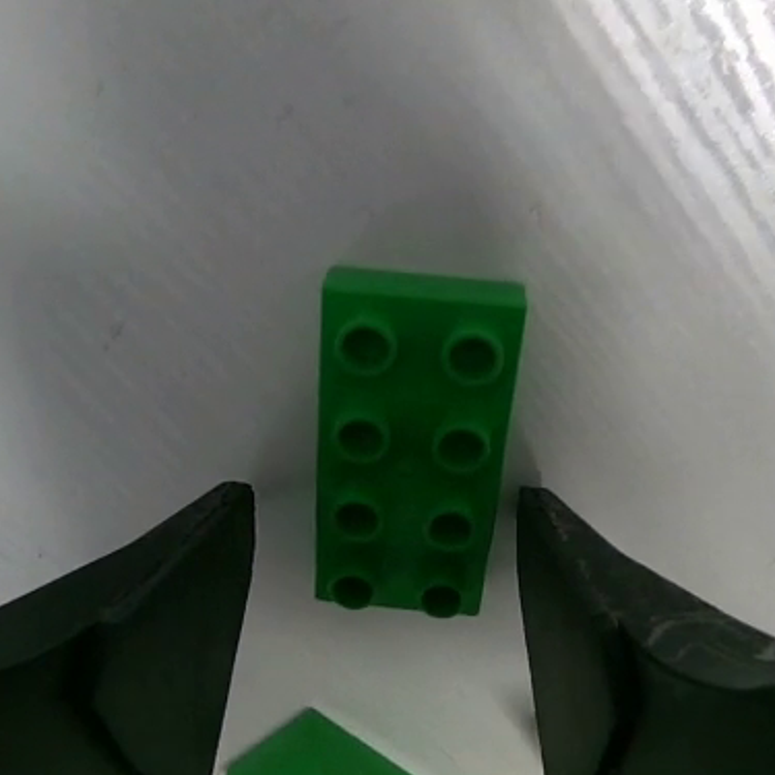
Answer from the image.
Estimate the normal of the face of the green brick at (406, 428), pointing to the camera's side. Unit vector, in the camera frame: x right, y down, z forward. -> [-0.09, 0.46, -0.89]
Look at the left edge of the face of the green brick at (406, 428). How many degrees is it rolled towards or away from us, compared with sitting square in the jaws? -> 3° away from us
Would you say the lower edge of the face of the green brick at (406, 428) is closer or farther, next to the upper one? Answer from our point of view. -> Farther
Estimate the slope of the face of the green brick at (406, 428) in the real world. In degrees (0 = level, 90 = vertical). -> 0°
